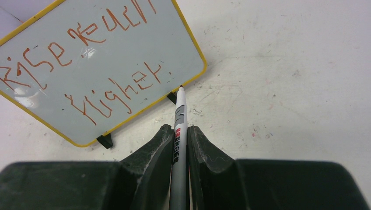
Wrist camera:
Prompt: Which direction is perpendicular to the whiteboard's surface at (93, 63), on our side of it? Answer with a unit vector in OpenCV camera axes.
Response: [0.25, 0.53, -0.81]

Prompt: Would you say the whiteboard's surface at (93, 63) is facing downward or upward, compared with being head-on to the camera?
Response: down

